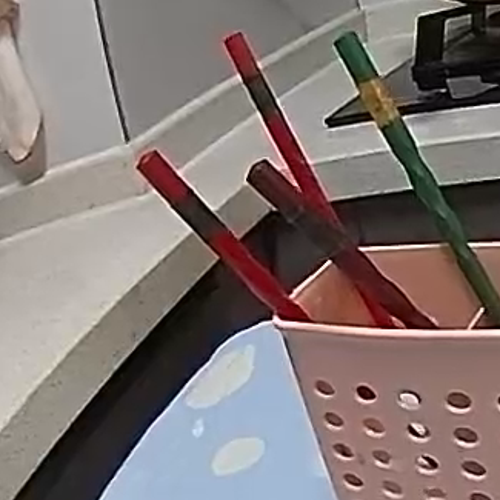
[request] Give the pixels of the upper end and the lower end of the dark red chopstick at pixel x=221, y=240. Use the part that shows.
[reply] x=141, y=155 and x=304, y=326
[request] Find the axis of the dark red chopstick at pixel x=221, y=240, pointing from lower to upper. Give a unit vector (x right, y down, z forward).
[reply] (-0.66, -0.67, -0.34)
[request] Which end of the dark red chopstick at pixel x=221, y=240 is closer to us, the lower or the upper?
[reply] upper
